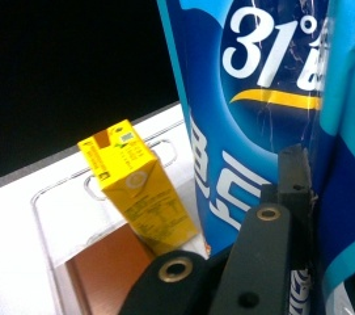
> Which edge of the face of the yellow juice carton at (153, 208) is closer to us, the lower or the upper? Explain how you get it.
Normal (right, down, forward): x=0.43, y=0.50, z=-0.75
Result: Upper.
